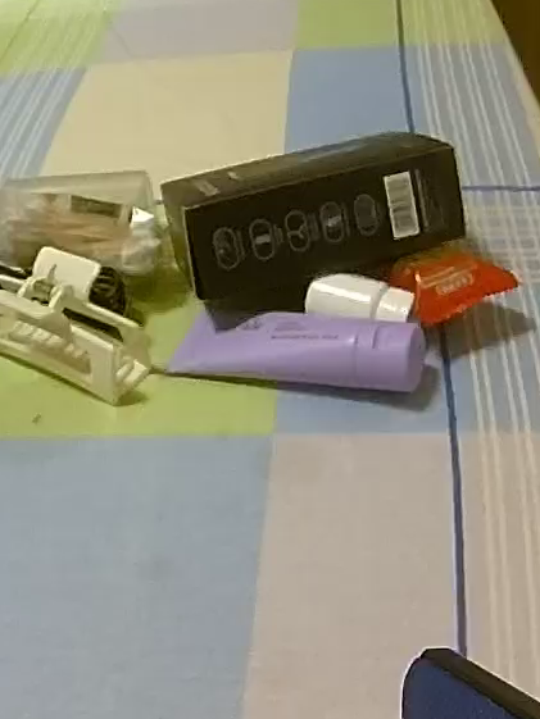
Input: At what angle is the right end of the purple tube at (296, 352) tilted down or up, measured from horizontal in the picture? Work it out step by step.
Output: Ends: right (425, 357); left (166, 347)
Result: 2 degrees down
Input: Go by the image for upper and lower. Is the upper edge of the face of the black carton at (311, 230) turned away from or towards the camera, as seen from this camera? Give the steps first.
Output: Normal (right, down, forward): (0.23, 0.31, -0.92)
Result: towards
